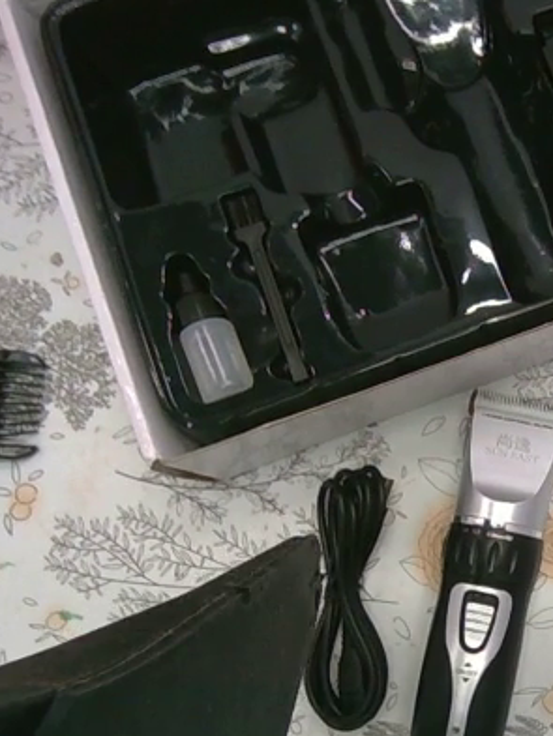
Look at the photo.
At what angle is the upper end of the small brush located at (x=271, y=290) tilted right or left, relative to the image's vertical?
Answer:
19° left.
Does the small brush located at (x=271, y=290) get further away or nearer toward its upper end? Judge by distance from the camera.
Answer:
Further away.
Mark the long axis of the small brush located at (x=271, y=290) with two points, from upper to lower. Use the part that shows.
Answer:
(x=237, y=193) and (x=302, y=381)
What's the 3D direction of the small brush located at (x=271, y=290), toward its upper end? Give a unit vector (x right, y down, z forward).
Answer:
x=-0.28, y=-0.90, z=0.34
